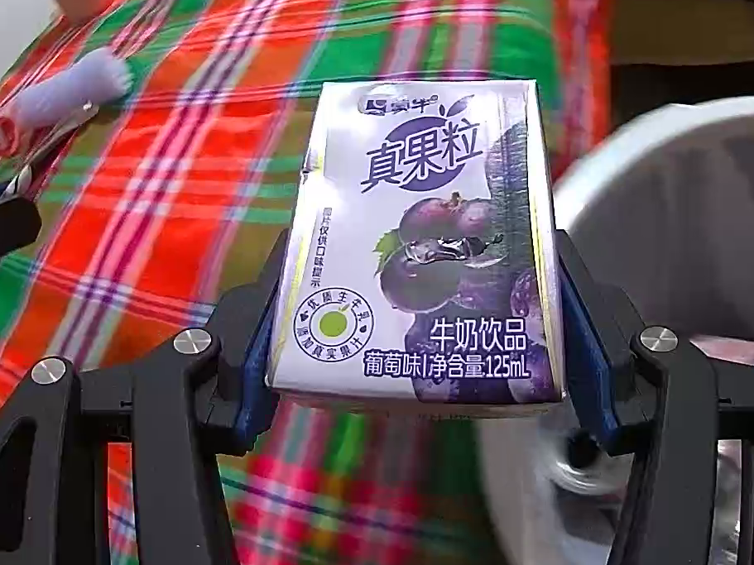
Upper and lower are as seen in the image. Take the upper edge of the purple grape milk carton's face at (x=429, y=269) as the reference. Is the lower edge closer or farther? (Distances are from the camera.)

Closer.

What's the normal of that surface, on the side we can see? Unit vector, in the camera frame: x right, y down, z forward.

[-0.16, -0.35, -0.92]

